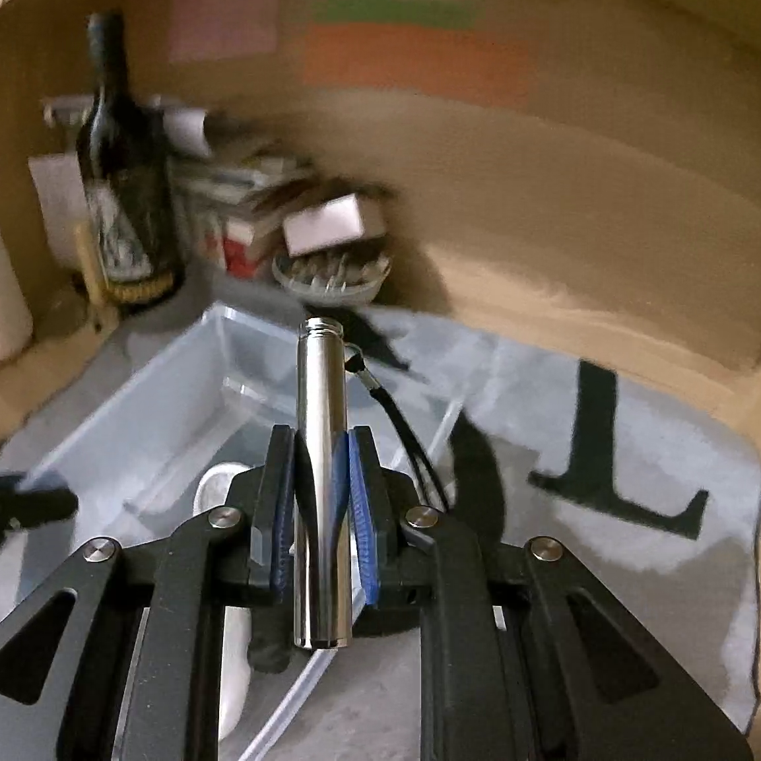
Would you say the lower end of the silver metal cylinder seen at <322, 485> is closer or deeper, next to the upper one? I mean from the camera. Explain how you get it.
Ends: lower <323, 649>; upper <321, 318>
Axis, upper to lower (right, down, forward): (0.08, 0.90, -0.43)
Result: Closer.
